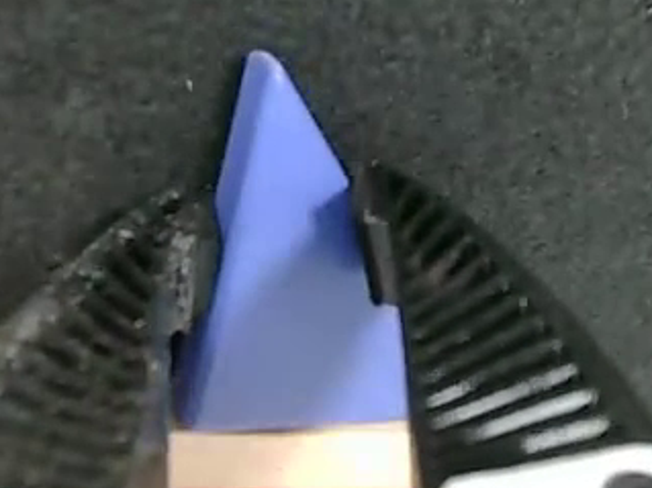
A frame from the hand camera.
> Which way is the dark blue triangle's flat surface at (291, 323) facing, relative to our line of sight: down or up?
down
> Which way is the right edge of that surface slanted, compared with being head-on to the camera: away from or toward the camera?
away
